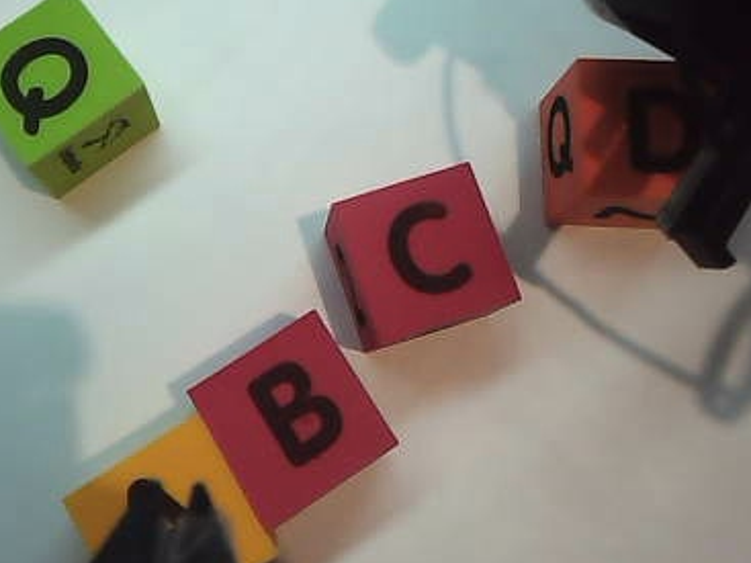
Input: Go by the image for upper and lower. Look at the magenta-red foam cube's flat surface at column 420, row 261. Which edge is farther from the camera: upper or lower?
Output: Upper.
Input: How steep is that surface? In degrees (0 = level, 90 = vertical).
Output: 1°.
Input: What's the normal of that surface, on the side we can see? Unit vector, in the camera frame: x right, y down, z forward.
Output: [0.08, -0.13, -0.99]
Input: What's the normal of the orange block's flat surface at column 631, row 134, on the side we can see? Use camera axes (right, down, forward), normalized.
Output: [0.06, -0.13, -0.99]
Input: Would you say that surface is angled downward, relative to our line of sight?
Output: No.
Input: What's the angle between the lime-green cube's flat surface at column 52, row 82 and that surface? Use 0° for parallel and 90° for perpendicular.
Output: 3°.
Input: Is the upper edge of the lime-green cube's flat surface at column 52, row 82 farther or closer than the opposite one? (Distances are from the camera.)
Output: Farther.
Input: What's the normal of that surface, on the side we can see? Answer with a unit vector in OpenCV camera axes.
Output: [0.11, -0.12, -0.99]
